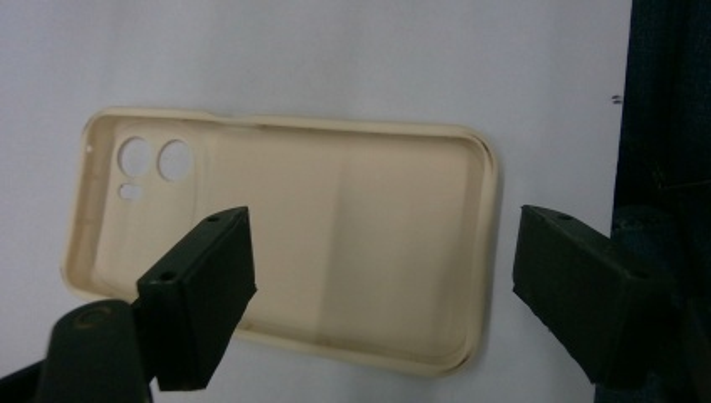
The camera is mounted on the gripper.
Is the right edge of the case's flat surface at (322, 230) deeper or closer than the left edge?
Closer

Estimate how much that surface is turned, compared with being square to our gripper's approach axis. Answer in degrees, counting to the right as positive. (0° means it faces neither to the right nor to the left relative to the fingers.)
-14

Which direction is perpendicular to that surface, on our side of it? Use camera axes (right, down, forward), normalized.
[-0.23, -0.07, -0.97]

